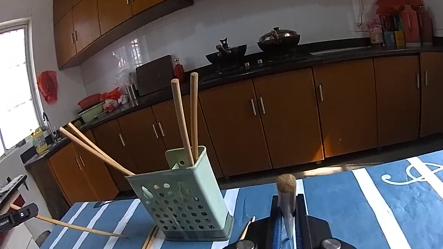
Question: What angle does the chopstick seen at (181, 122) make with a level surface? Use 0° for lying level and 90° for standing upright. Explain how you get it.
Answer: Ends: lower (191, 165); upper (174, 78)
Axis, upper to lower (right, down, forward): (0.05, 0.78, 0.63)
Up: (-0.27, -0.93, -0.27)
Result: 64 degrees

